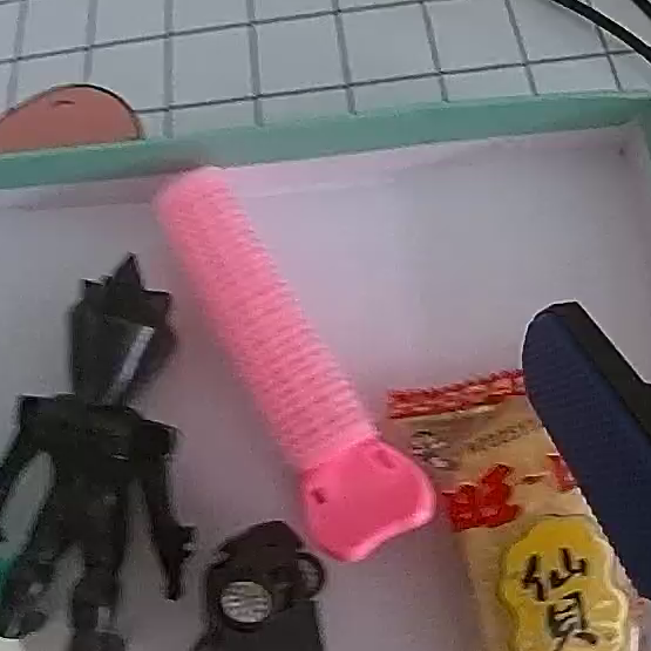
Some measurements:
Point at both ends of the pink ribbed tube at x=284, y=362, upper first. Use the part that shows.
x=181, y=175 and x=389, y=545
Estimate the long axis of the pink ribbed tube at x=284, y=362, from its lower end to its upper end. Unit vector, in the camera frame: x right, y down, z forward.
(-0.49, -0.83, 0.27)
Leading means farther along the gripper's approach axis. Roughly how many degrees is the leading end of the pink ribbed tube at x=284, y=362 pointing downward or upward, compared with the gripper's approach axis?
35° upward
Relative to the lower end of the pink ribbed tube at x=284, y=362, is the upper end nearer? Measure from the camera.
no
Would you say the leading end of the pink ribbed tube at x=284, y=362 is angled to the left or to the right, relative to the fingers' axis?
to the left
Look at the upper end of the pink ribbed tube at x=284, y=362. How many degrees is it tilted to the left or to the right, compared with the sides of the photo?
29° to the left
